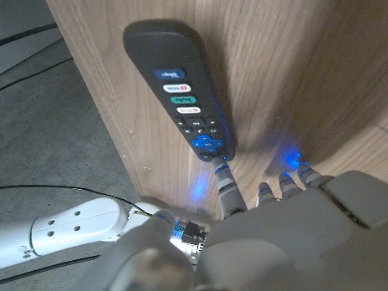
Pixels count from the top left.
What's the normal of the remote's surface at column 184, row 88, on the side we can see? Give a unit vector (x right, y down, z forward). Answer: x=-0.20, y=0.80, z=-0.57
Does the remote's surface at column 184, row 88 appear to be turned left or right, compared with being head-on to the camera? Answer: Left.
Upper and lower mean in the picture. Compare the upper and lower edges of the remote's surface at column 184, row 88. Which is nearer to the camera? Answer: Upper.
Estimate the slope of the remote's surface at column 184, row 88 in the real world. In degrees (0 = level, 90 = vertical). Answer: 12°.
